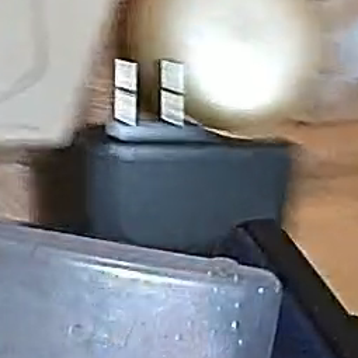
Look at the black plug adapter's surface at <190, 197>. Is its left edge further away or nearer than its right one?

Nearer.

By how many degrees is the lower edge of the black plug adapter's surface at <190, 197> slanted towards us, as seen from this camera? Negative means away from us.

-4

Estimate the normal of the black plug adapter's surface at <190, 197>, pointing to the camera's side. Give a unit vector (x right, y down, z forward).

[0.41, 0.04, -0.91]

